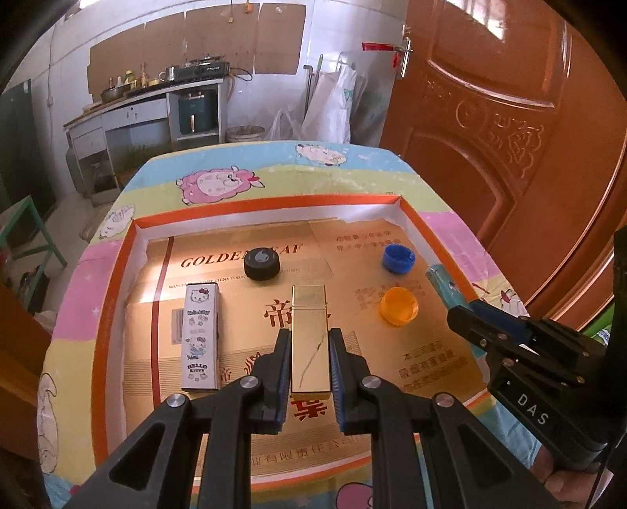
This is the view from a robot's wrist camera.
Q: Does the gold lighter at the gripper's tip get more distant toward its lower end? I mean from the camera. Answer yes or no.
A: No.
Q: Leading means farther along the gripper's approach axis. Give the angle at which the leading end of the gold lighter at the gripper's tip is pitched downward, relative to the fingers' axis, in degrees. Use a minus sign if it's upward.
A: -34
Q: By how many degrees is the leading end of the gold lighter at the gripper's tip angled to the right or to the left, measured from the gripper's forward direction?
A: 2 deg left.
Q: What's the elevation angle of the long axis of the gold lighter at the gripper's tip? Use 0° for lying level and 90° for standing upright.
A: 1 deg.
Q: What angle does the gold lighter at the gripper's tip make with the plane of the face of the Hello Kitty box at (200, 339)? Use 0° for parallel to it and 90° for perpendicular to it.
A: 6 deg.
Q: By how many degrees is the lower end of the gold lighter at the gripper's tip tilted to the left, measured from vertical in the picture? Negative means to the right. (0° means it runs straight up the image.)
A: -2
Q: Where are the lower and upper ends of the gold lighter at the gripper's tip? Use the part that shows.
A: (312, 400) and (308, 285)
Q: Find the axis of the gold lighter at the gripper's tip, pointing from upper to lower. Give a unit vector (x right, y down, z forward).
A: (0.04, 0.71, -0.70)
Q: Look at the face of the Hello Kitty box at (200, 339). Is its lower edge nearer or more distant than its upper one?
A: Nearer.
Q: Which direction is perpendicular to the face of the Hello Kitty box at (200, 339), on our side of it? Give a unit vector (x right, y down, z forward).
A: (0.13, -0.63, -0.77)
